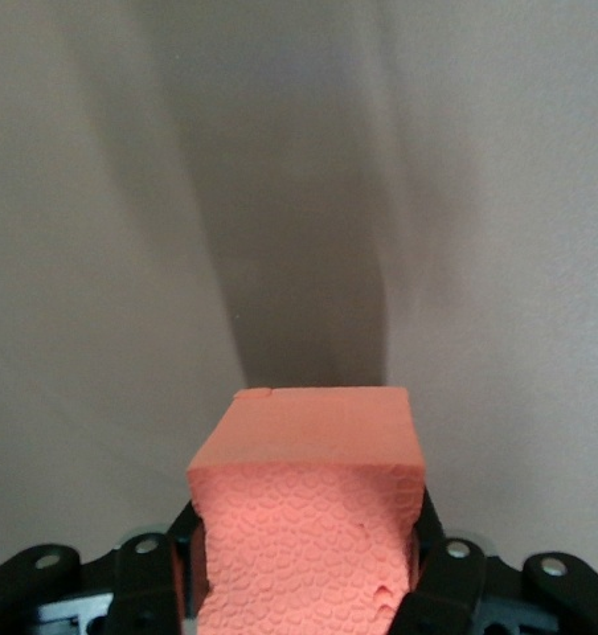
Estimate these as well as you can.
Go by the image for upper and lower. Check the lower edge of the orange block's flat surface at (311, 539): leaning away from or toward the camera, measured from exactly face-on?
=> Away from the camera
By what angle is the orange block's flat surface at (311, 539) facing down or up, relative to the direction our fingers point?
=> Down by 1 deg
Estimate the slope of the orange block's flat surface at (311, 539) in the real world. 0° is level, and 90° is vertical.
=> 22 deg
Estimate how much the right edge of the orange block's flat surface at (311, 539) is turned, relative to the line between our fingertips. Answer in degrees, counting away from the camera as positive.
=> 0
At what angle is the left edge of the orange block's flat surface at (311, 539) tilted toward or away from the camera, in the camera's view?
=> Away from the camera by 5 deg
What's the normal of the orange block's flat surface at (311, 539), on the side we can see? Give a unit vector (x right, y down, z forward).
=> [-0.10, 0.10, -0.99]
